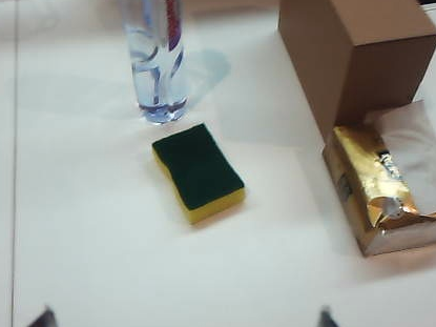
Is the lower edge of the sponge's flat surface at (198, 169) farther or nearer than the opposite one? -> nearer
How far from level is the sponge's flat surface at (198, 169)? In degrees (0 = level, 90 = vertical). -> 0°
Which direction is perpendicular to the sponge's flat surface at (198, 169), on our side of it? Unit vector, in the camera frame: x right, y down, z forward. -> (0.01, -0.56, -0.83)
